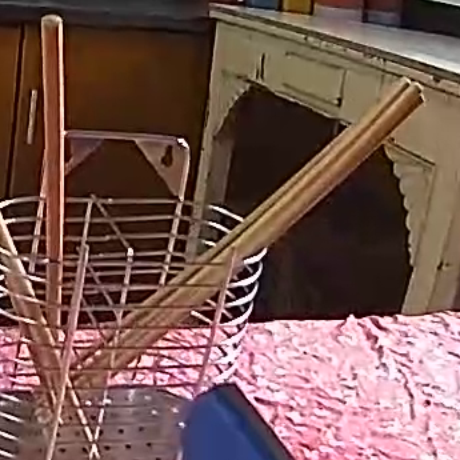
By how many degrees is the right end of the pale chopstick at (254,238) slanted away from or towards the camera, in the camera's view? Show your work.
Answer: Ends: right (415,84); left (80,380)
Axis, left to right (right, down, forward): (0.76, -0.64, -0.15)
Result: Towards by 8 deg
